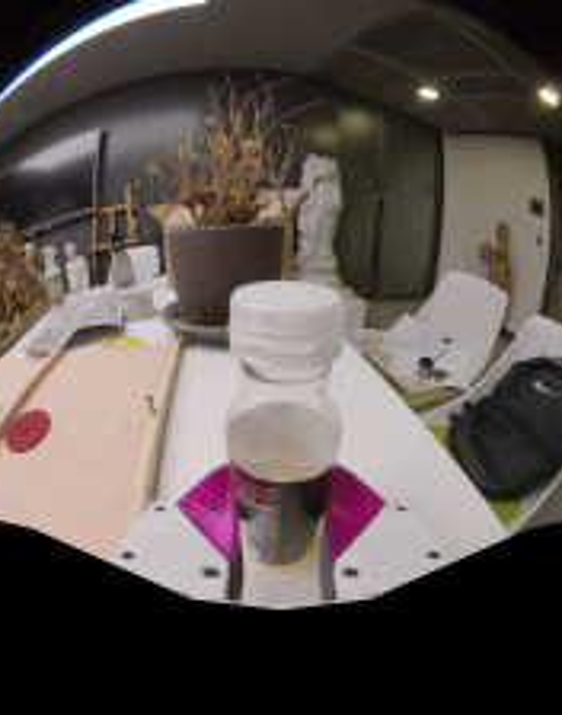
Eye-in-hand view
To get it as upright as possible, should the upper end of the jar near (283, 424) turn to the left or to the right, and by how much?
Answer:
Turn it 1° right
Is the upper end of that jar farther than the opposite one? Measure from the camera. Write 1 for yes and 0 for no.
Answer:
0
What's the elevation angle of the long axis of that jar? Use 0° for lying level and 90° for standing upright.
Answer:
82°
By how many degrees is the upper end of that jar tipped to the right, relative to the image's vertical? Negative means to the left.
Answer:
2
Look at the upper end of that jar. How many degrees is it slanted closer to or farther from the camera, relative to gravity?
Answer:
8° farther
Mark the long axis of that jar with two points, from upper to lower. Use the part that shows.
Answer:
(287, 282) and (278, 564)
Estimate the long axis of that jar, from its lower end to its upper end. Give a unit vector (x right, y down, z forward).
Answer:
[0.02, -0.94, -0.35]
